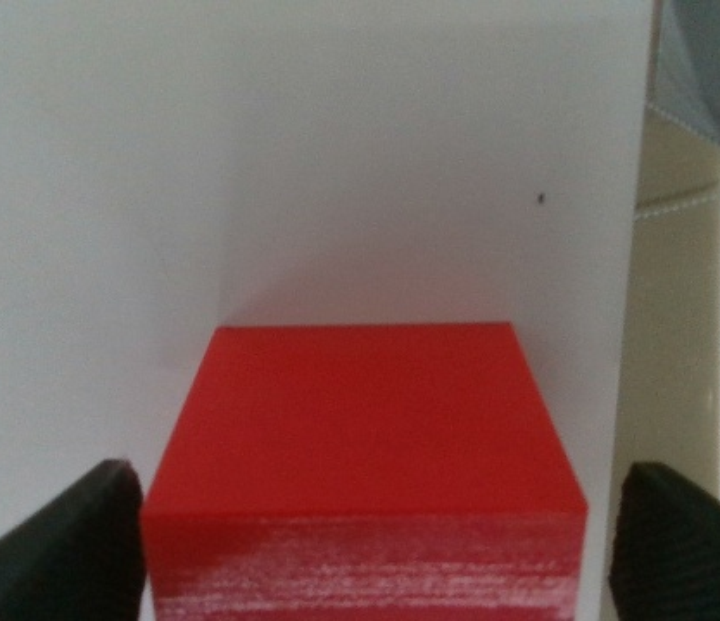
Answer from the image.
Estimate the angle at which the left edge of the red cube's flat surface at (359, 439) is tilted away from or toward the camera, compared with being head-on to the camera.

away from the camera by 2 deg

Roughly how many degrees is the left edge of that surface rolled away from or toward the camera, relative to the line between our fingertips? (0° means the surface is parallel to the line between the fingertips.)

away from the camera by 2 deg

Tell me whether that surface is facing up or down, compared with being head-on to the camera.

up

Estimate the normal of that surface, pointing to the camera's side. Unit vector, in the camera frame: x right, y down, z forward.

x=-0.02, y=-0.92, z=-0.39

